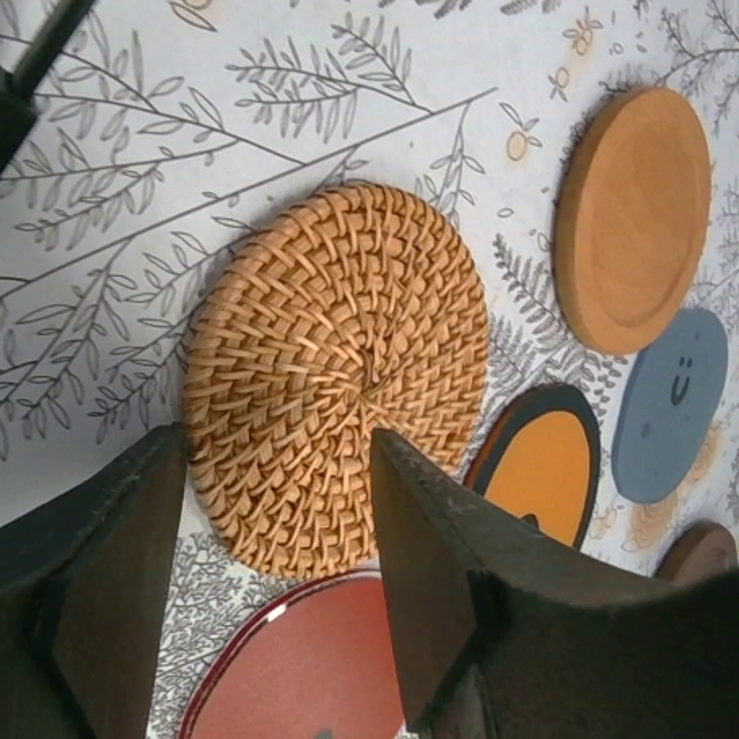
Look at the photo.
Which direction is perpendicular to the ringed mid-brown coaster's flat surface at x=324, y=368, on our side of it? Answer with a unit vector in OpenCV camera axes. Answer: x=0.66, y=0.21, z=-0.72
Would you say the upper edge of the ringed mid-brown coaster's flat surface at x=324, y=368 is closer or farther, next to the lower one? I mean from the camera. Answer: Closer.
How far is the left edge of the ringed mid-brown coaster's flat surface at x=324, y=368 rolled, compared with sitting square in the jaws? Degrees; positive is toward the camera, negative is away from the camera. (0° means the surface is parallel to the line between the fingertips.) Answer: 34
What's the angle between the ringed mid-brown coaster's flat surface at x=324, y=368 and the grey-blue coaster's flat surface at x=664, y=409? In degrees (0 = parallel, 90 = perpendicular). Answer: 2 degrees.
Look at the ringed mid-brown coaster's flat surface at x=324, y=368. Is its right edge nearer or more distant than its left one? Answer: More distant.
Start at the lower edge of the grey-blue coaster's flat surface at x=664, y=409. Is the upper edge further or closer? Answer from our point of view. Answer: Closer.
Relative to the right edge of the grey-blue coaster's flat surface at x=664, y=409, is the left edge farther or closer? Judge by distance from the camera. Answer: Closer.
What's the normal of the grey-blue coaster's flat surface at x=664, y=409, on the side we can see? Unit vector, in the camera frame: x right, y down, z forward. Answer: x=0.68, y=0.23, z=-0.70
